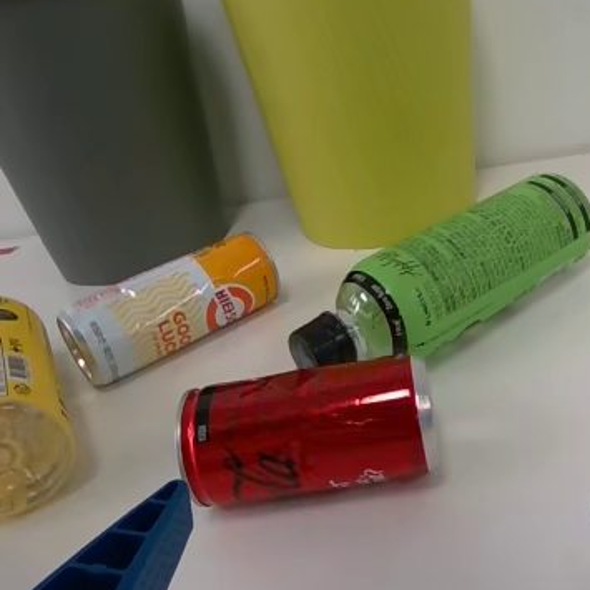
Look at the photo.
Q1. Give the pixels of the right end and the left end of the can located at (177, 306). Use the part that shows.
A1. (272, 260) and (73, 356)

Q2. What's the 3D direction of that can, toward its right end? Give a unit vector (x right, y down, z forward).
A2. [0.80, -0.43, 0.42]

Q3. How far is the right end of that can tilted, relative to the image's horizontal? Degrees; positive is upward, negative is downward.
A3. 26

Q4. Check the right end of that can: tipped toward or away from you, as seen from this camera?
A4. away

